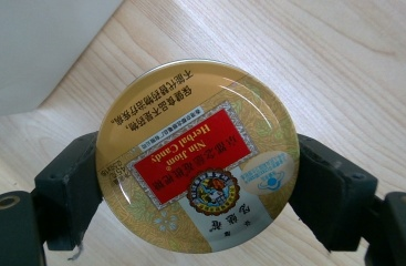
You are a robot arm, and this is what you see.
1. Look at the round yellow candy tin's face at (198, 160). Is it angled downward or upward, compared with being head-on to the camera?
downward
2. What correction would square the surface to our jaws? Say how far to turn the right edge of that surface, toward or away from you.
turn it away from me by 2 deg
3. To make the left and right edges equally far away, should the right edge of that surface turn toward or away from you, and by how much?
turn it toward me by 4 deg
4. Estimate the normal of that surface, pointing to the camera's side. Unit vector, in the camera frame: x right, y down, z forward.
(0.09, 0.18, -0.98)
